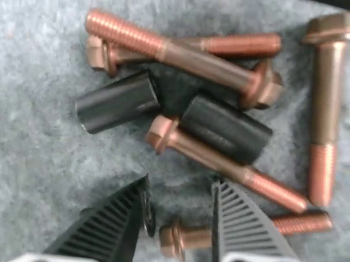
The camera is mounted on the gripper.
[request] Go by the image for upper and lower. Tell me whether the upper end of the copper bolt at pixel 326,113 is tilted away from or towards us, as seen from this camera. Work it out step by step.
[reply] Ends: upper 332,14; lower 319,205
Axis, lower to upper (right, down, forward): (-0.06, -0.98, -0.19)
Result: towards
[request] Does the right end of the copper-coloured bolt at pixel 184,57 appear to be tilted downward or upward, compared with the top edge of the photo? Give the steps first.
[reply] Ends: right 279,95; left 86,18
Result: down
